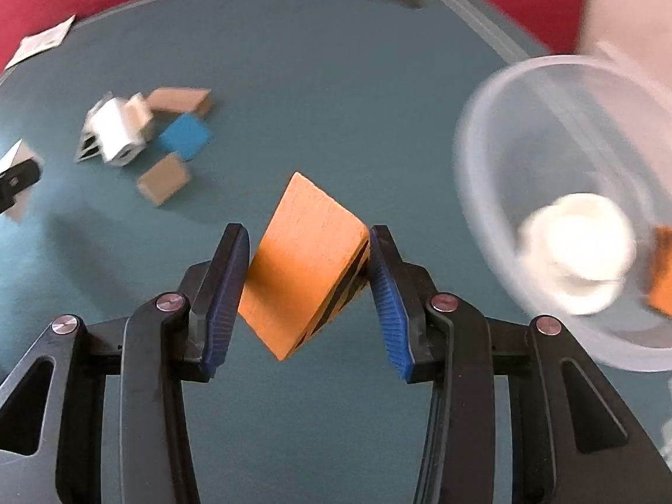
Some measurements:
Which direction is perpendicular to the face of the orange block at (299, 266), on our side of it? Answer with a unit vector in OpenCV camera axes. [-0.51, 0.08, -0.86]
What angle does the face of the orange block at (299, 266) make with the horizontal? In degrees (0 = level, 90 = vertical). 40°
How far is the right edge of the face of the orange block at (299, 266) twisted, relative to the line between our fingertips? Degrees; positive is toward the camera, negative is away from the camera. 36
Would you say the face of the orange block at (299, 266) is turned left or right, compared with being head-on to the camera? left
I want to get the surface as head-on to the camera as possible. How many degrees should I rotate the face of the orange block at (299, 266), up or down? turn it up by 7°
